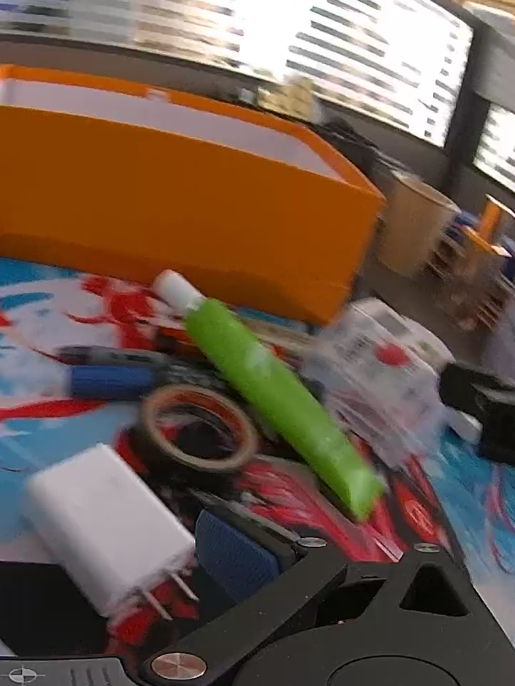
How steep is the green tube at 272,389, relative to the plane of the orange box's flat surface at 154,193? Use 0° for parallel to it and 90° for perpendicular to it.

41°

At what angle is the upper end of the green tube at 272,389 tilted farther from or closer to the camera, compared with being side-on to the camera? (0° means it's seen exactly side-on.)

7° farther

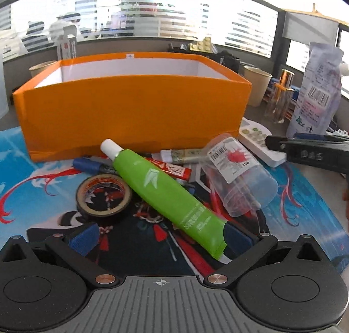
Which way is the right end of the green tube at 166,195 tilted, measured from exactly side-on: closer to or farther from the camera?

Closer

